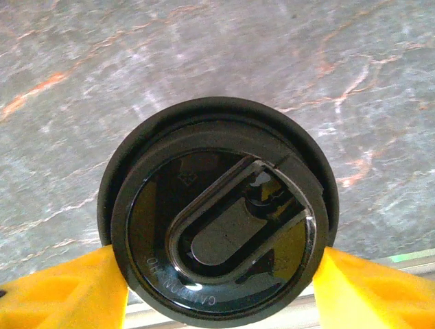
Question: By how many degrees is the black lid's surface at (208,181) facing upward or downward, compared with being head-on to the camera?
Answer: down by 16°

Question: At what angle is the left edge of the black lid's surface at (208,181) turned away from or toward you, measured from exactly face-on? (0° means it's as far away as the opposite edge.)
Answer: away by 2°

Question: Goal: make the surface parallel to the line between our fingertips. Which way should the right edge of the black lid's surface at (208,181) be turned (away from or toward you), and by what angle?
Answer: turn it toward me by 1°

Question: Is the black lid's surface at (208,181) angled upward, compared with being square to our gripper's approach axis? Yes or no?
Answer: yes

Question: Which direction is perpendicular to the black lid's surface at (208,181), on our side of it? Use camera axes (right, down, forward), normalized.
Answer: [-0.01, 0.21, -0.98]

